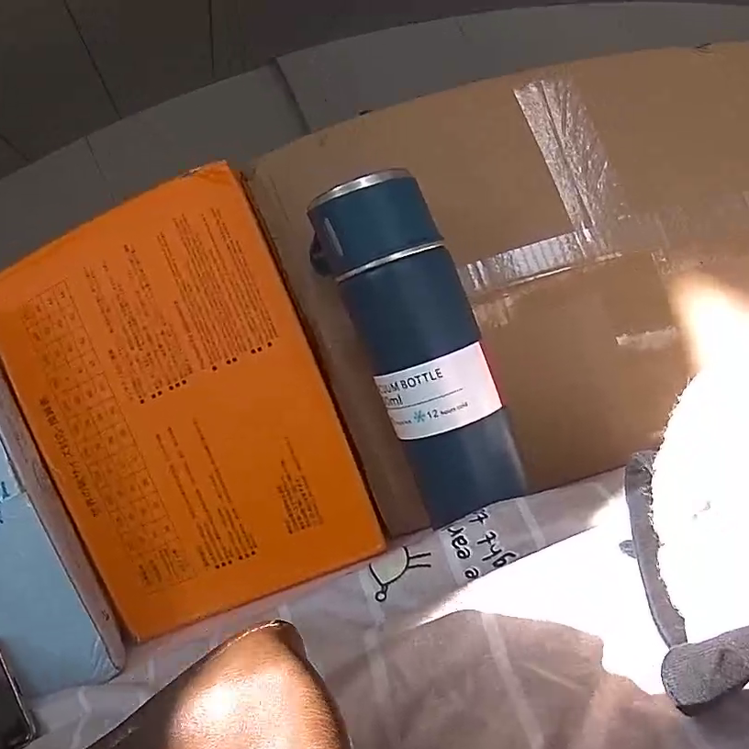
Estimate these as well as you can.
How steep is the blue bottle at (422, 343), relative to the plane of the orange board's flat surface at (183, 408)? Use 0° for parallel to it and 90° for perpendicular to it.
2°

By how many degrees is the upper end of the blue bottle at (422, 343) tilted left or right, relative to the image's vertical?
Left by 20°

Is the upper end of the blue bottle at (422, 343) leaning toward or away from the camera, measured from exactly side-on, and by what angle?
Toward by 5°

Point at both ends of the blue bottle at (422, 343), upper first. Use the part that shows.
(357, 177) and (479, 513)

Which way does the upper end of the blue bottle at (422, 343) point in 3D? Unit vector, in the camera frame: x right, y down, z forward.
[-0.34, -0.94, -0.10]

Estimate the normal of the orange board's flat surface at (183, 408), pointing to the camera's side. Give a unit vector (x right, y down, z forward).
[0.02, 0.05, -1.00]

